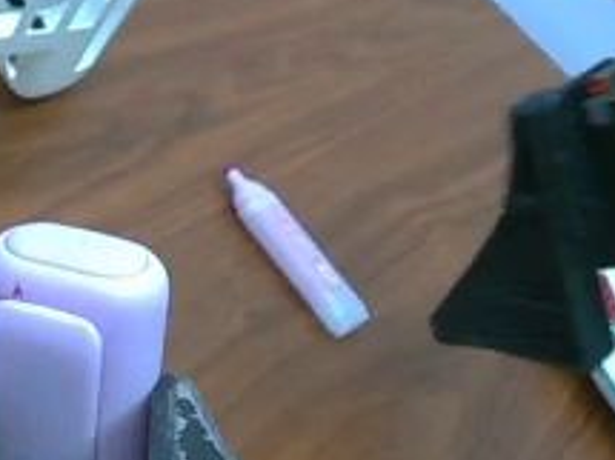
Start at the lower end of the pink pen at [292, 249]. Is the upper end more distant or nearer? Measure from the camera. More distant.
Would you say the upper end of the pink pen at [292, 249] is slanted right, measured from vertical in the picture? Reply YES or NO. NO
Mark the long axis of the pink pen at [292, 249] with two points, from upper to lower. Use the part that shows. [229, 171] and [356, 329]
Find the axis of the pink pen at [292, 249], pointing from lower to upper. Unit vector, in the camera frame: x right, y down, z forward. x=-0.61, y=-0.76, z=0.22
